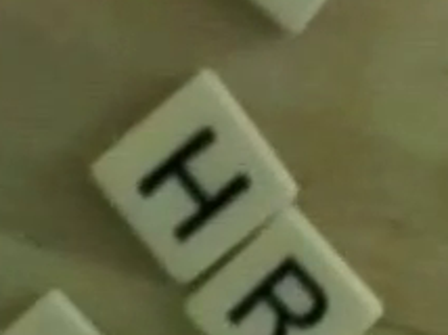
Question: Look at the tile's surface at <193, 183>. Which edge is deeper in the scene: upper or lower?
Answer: lower

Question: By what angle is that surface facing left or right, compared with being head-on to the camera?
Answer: right by 3°

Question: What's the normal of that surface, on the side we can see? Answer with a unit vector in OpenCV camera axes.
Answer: (0.07, 0.15, -0.99)

